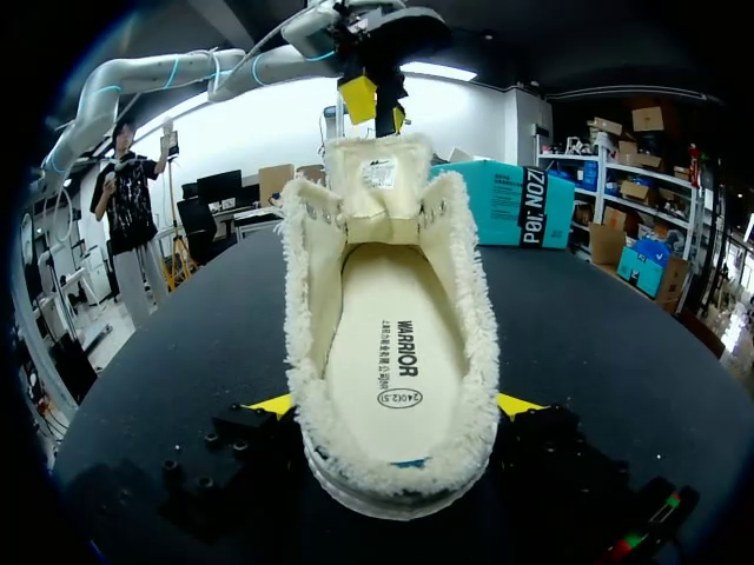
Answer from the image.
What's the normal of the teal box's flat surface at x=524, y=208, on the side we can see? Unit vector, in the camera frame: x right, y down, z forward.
[0.08, 0.41, -0.91]
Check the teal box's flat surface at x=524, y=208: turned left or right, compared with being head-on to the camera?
right
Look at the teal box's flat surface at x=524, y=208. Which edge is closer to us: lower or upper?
the upper edge
